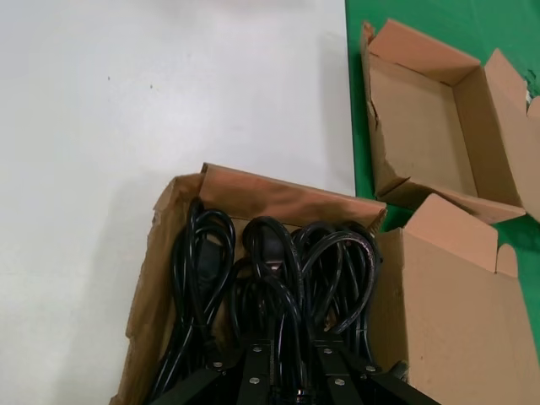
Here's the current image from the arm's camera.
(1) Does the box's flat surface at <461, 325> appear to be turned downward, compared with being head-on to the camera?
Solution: No
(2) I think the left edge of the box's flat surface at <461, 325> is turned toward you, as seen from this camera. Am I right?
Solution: Yes
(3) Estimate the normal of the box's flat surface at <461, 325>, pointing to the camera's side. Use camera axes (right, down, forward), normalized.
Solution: [0.52, -0.31, -0.80]
